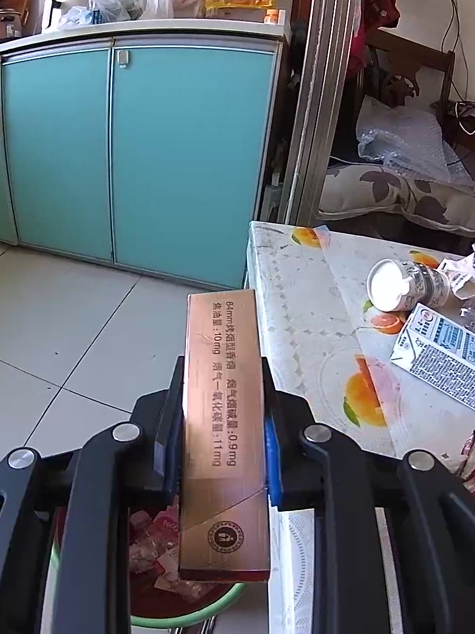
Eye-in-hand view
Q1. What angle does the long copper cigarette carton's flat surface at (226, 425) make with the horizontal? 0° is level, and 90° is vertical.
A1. 20 degrees

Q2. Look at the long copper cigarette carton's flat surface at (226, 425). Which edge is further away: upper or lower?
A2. The upper edge

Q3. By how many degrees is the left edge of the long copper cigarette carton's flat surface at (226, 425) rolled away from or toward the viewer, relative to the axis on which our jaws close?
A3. Away from the viewer by 6 degrees

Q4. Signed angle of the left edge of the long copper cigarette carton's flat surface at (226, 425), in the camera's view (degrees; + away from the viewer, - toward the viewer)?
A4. 5

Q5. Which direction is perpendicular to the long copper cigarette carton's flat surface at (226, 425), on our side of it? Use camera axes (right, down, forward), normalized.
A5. (-0.06, -0.53, -0.84)

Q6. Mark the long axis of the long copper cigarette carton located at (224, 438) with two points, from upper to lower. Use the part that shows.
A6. (226, 290) and (221, 582)

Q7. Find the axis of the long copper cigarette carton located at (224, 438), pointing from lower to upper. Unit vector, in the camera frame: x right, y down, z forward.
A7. (-0.01, -0.85, 0.53)

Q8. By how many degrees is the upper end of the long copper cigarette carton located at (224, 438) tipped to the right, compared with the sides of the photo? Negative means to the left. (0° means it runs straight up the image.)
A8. 1

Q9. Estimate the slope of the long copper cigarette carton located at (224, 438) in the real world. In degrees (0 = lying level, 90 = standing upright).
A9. 16 degrees

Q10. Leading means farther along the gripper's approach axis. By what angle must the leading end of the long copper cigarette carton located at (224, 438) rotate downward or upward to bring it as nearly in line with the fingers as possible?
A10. Turn it downward by 37 degrees

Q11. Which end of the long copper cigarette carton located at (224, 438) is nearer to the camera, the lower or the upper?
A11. The lower end

